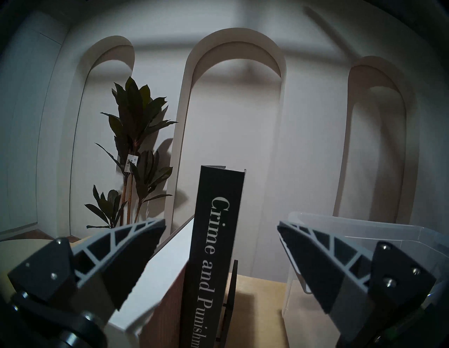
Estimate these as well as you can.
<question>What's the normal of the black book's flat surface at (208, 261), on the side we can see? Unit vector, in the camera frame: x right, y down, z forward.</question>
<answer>[-0.07, 0.07, -1.00]</answer>
